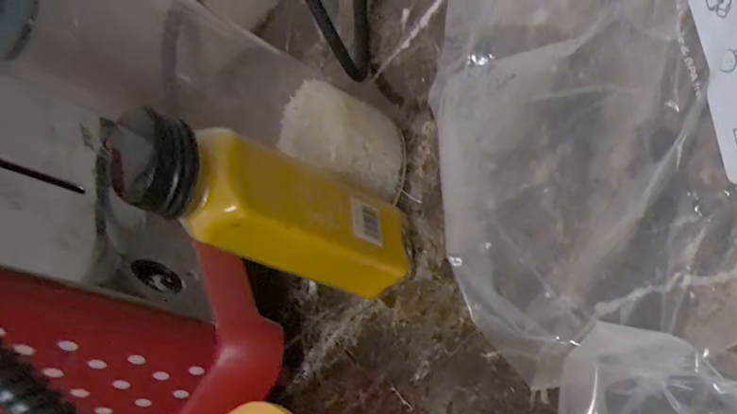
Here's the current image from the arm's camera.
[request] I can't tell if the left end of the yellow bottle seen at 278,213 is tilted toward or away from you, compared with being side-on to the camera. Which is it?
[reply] toward me
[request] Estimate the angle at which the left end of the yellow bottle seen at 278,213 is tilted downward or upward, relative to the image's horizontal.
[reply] 22° upward
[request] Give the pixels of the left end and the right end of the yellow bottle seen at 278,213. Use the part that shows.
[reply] 107,144 and 409,266
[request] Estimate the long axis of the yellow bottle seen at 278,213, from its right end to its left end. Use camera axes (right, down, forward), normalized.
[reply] (-0.85, -0.30, -0.44)
